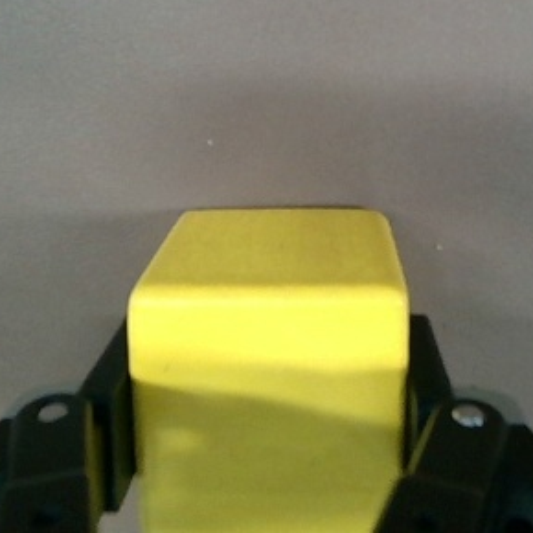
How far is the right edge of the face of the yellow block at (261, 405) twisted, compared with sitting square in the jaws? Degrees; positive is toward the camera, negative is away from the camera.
-2
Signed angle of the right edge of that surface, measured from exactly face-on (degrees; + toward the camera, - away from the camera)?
3
